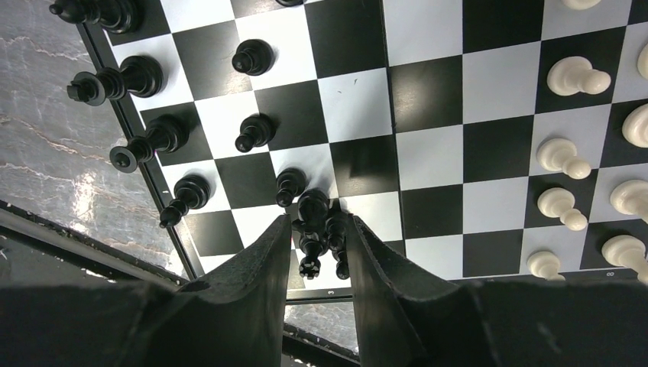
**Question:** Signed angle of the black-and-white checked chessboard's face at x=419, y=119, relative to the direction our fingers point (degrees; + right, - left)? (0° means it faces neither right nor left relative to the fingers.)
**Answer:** -7

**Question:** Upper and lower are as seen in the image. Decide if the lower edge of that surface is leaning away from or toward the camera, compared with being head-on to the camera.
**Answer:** Away.

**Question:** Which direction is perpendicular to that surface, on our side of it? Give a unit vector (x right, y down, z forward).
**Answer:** x=-0.10, y=0.44, z=-0.89

